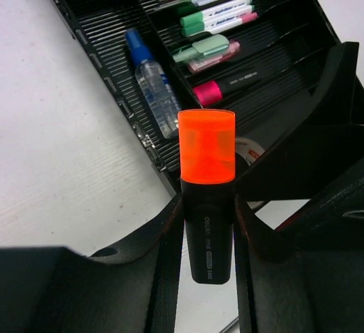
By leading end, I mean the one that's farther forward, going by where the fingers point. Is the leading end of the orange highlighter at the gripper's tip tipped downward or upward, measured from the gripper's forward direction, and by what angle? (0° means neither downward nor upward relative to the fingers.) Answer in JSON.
{"direction": "up", "degrees": 65}

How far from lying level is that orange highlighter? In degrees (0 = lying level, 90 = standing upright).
29 deg

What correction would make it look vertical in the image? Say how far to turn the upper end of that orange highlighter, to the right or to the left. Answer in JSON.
{"turn": "right", "degrees": 1}

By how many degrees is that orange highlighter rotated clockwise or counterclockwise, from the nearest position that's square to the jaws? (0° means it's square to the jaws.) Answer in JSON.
{"direction": "none", "degrees": 0}

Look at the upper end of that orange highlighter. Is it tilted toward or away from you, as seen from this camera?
toward

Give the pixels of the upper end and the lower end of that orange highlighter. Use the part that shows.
(207, 109) and (210, 284)

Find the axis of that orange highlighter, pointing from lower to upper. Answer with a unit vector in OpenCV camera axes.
[-0.05, -0.92, -0.38]

